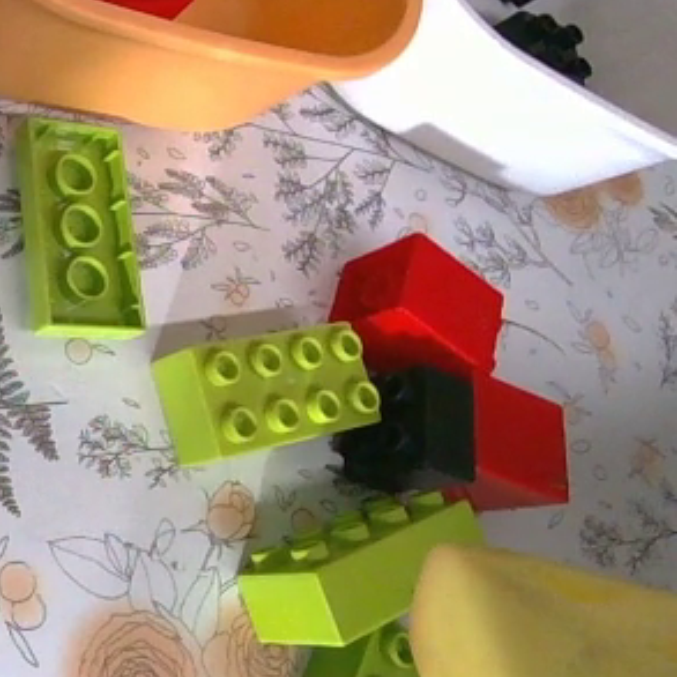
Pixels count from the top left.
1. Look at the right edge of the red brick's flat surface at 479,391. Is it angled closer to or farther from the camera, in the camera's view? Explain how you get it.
Normal (right, down, forward): [0.70, -0.26, -0.66]
Result: Farther.
